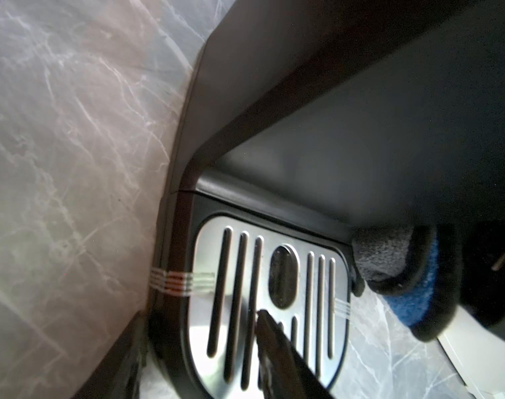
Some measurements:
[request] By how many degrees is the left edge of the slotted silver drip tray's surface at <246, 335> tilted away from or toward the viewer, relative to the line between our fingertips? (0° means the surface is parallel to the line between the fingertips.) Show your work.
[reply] Normal (right, down, forward): [0.65, -0.15, -0.75]
Line between the fingertips: [0.98, -0.01, 0.21]
Result: 29 degrees toward
